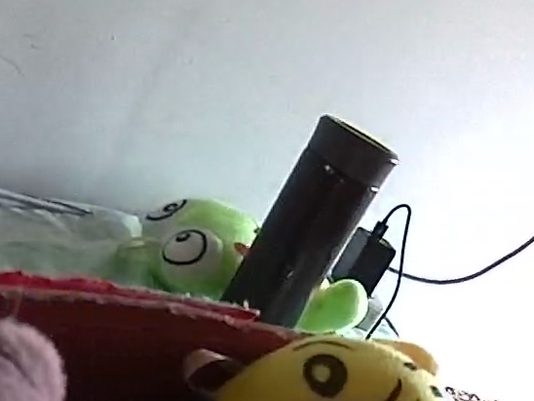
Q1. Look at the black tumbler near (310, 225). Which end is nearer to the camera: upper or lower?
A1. upper

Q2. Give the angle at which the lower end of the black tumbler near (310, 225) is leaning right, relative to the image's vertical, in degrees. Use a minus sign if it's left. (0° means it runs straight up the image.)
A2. -31

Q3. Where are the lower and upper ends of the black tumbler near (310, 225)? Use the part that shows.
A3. (255, 318) and (365, 134)

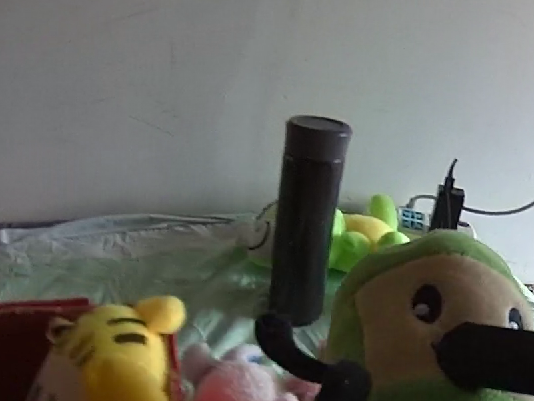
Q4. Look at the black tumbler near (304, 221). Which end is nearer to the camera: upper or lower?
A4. upper

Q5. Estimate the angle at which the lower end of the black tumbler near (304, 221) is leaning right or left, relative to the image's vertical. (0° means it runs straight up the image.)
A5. left by 8 deg

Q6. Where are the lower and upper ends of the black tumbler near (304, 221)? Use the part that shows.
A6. (293, 325) and (320, 117)

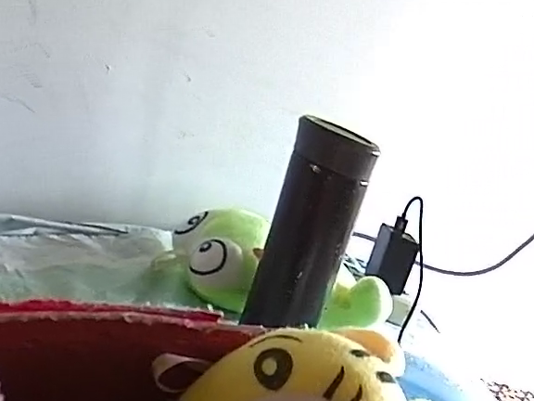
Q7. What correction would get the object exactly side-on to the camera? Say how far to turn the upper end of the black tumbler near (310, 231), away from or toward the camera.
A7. turn it away from the camera by 17 deg

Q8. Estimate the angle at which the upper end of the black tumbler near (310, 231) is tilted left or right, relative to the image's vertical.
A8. right by 18 deg

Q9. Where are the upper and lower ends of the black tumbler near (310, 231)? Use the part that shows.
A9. (341, 127) and (272, 335)

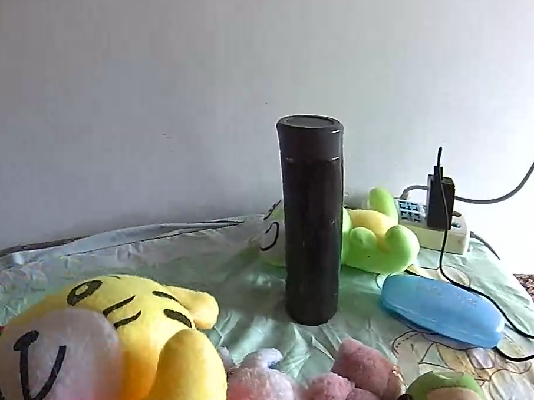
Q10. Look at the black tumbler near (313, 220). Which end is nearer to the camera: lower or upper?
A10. upper

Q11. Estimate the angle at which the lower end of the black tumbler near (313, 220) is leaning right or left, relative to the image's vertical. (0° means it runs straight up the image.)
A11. right by 2 deg

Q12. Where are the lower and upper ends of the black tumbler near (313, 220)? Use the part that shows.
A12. (312, 325) and (305, 115)

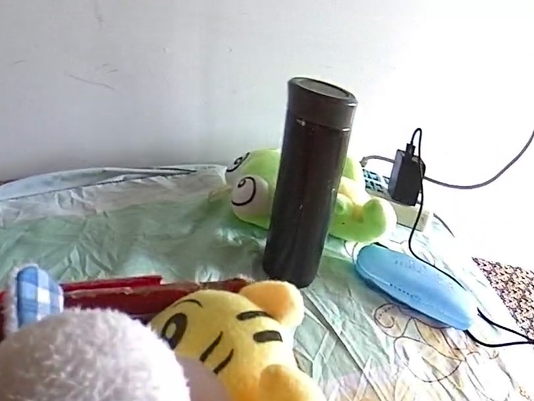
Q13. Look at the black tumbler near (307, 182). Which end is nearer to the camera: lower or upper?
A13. upper

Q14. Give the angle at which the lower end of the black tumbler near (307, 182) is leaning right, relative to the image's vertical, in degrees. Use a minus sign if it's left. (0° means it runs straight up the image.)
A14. -10

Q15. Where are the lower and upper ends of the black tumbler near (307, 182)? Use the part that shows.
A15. (285, 282) and (322, 81)

